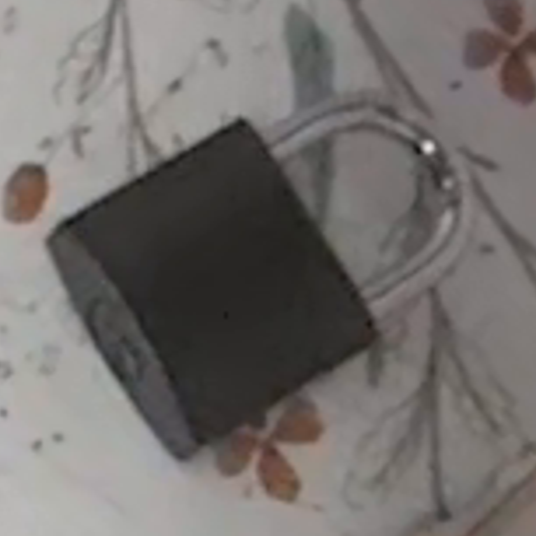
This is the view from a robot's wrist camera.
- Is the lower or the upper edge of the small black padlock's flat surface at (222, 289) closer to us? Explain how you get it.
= Normal (right, down, forward): (0.33, -0.34, -0.88)
Result: Lower.
